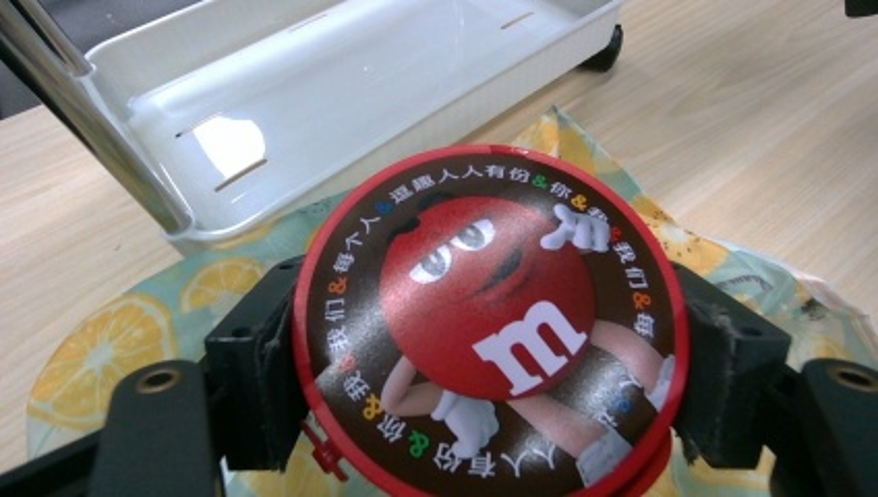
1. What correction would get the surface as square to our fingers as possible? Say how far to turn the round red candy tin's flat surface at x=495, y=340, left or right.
0°
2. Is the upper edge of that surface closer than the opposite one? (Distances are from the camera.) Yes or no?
No
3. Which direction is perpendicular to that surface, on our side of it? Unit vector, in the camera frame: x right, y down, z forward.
(-0.01, -0.43, -0.91)
